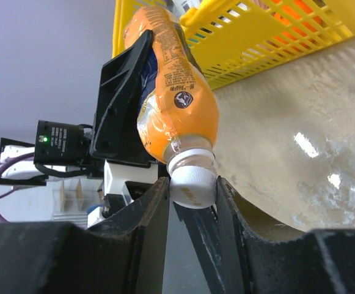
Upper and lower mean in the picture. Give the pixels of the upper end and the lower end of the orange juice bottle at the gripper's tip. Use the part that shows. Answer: x=161, y=4 and x=194, y=209
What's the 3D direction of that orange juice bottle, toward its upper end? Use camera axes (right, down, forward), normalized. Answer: x=-0.12, y=-0.86, z=0.49
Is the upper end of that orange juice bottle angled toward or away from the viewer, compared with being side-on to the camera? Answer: away
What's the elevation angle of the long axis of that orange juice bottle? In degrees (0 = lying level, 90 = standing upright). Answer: 4 degrees
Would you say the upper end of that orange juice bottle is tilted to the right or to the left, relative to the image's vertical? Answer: left
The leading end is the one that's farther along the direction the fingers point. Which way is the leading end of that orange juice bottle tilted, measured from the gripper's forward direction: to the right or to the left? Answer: left
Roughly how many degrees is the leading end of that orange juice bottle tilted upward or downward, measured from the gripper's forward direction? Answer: up by 12 degrees
